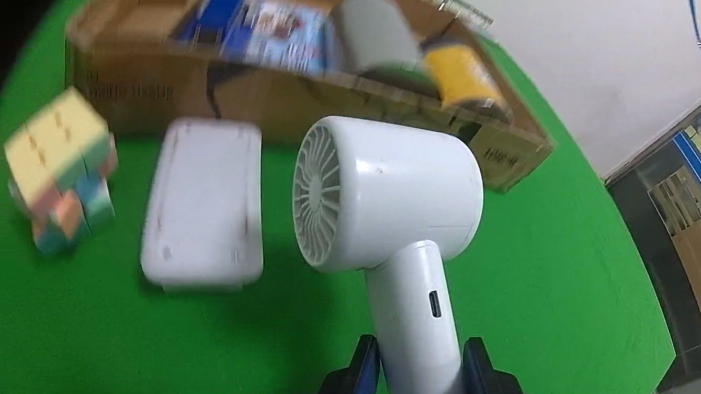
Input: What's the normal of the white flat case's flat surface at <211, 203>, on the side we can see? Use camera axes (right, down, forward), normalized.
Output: [0.38, -0.57, -0.73]
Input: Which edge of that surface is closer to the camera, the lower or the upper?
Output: The lower edge
